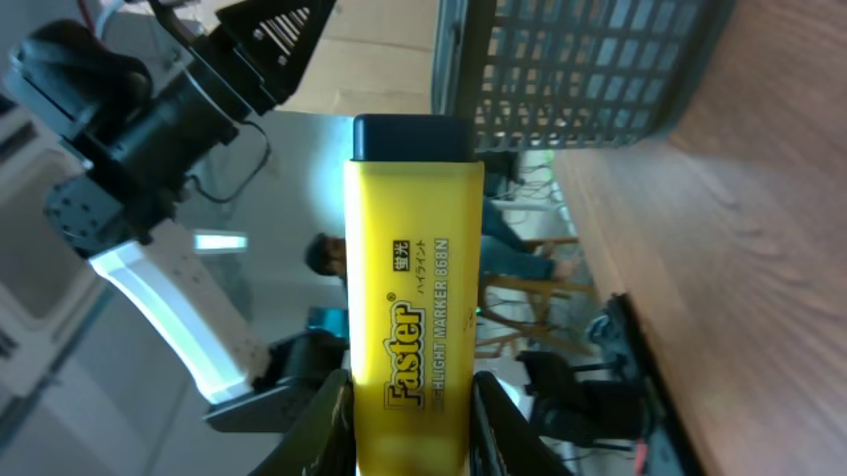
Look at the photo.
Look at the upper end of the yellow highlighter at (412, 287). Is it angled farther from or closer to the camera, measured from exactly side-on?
Closer.
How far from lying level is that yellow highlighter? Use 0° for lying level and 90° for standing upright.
6°.
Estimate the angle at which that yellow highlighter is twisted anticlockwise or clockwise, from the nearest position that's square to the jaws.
0°.
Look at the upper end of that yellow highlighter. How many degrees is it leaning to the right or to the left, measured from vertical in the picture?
0°.
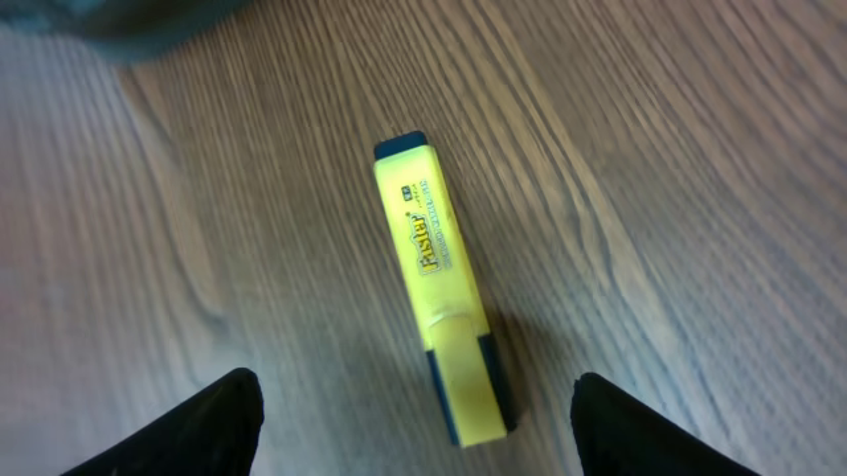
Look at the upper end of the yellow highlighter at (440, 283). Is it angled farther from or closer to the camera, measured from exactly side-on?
Farther.
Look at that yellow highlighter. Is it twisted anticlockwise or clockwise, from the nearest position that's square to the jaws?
Anticlockwise.
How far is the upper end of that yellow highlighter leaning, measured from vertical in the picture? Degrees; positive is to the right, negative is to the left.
-17
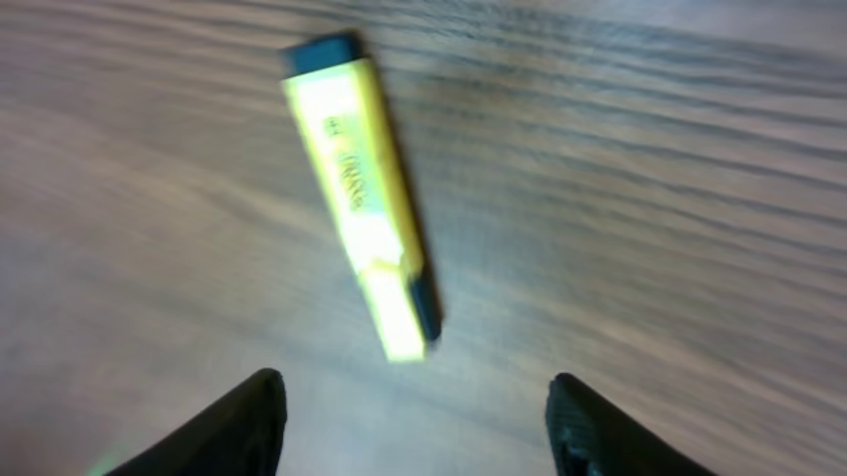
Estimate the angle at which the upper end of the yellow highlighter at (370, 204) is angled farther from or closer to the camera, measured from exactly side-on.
22° closer.
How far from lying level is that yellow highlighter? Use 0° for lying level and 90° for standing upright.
0°.
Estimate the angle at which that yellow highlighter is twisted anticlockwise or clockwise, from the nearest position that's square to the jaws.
13° anticlockwise.
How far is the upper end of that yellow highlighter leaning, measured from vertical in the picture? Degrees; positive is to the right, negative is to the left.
-17
